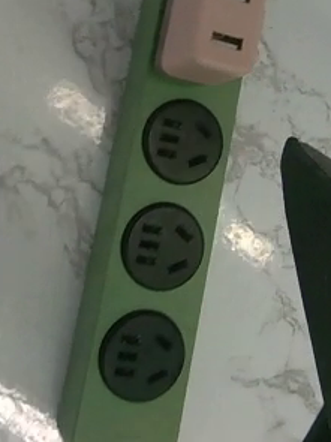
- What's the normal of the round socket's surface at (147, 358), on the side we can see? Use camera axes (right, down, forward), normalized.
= x=0.34, y=0.13, z=-0.93
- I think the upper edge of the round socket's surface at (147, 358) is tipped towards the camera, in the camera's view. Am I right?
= Yep.
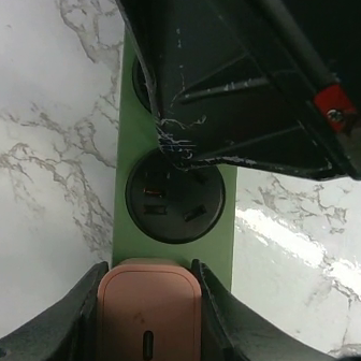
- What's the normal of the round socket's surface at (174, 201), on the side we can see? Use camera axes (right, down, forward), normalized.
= x=0.10, y=-0.16, z=-0.98
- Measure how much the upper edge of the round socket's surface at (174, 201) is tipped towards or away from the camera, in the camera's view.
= 6° away from the camera.
